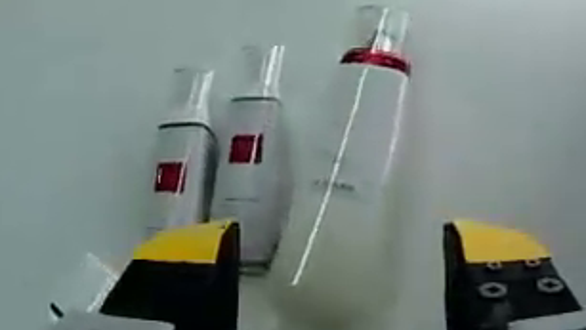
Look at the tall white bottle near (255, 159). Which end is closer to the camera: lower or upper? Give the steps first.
Ends: lower (256, 272); upper (258, 45)
Axis, upper to lower (right, down, forward): (0.04, 0.91, -0.42)
Result: lower
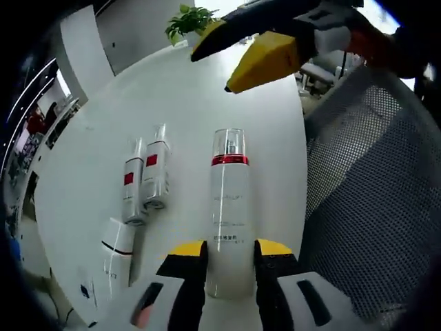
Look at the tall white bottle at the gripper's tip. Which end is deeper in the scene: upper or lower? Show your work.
Ends: upper (228, 129); lower (232, 298)
Axis, lower to upper (right, down, forward): (0.01, -0.81, 0.58)
Result: upper
